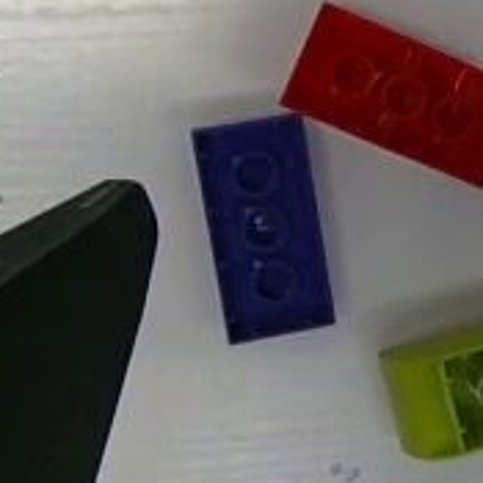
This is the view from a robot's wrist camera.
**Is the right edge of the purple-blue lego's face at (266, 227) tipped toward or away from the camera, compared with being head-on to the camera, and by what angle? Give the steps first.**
Normal (right, down, forward): [0.05, 0.21, -0.98]
Result: away by 4 degrees

